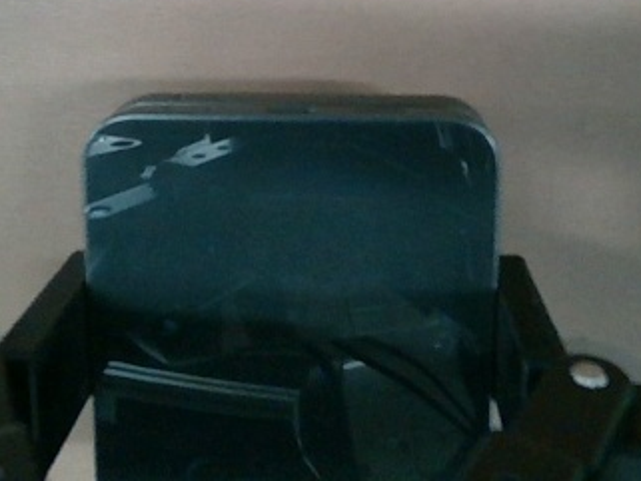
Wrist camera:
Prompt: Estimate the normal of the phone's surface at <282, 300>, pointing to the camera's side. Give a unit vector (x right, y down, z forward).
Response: (-0.01, 0.36, -0.93)

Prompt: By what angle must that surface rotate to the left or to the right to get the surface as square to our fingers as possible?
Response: turn it 1 deg to the left

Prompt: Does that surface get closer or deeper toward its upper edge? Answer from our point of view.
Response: closer

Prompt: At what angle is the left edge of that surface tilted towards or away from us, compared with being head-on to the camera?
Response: 3 deg away from us

